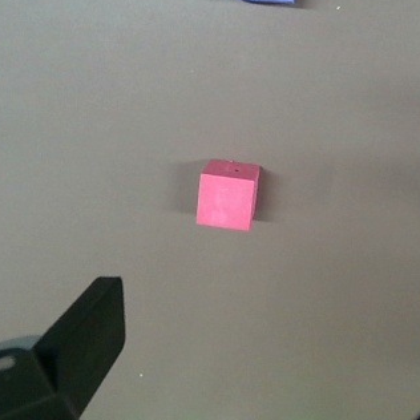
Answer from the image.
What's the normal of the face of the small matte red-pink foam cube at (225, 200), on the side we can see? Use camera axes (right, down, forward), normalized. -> [-0.18, 0.37, -0.91]
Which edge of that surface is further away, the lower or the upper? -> lower
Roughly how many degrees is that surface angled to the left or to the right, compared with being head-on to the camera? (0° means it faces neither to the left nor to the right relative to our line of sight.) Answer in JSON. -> {"direction": "left", "degrees": 9}
